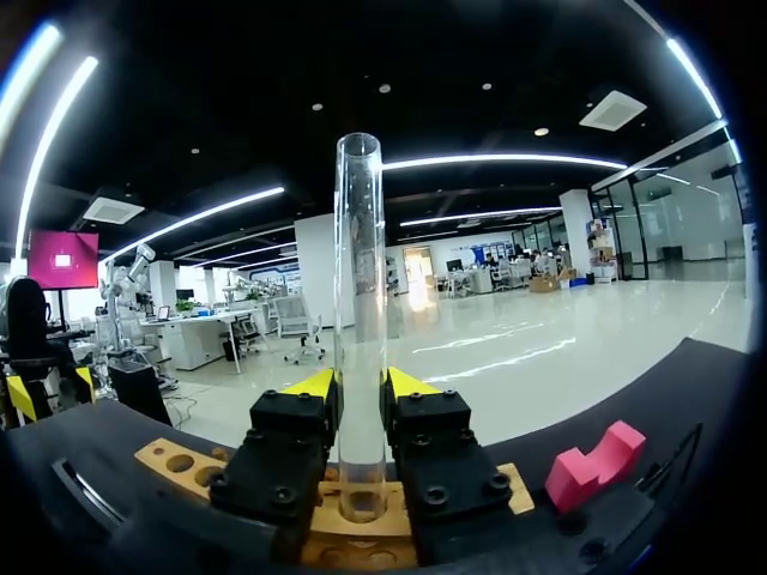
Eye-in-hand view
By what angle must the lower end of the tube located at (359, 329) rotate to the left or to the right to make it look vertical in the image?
Turn it 1 deg left.
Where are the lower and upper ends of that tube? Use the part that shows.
(363, 521) and (359, 133)
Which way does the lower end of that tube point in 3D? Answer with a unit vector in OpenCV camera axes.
(0.02, 0.99, -0.14)
